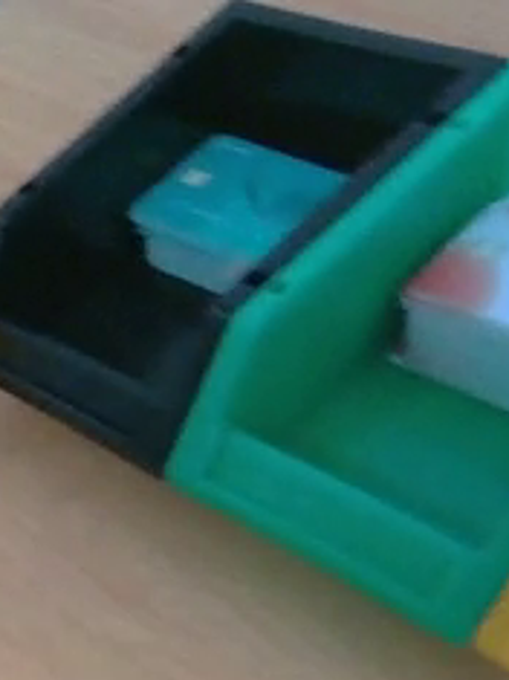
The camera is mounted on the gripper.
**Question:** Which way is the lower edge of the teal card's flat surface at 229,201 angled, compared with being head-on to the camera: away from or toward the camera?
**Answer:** toward the camera

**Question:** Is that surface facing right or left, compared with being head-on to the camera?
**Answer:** left

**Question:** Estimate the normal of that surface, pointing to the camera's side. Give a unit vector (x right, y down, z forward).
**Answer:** (-0.08, -0.67, -0.74)

